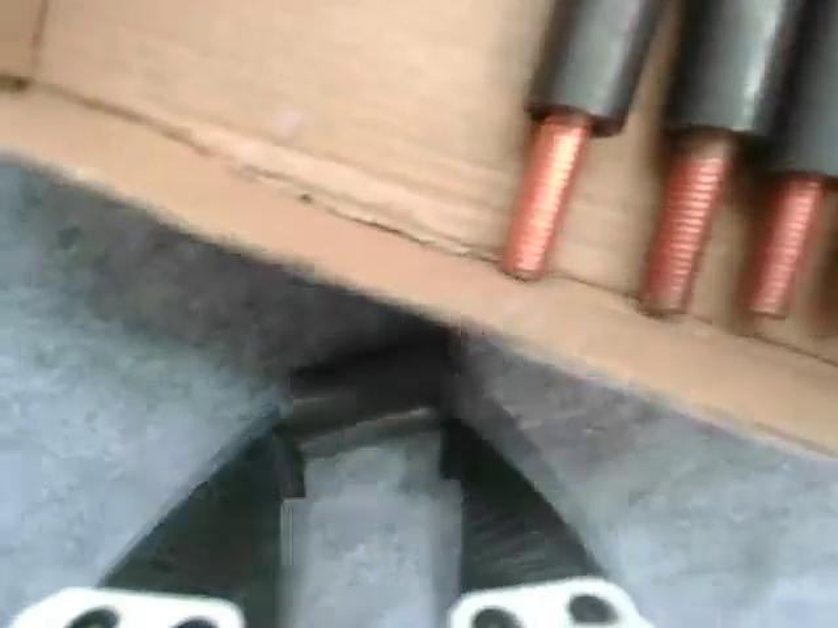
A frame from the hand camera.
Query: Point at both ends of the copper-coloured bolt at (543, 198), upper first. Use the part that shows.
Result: (569, 111) and (519, 278)
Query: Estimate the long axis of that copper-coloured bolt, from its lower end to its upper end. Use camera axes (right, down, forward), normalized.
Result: [0.27, -0.96, -0.08]
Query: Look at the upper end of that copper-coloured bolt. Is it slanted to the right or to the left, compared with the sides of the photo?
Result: Right
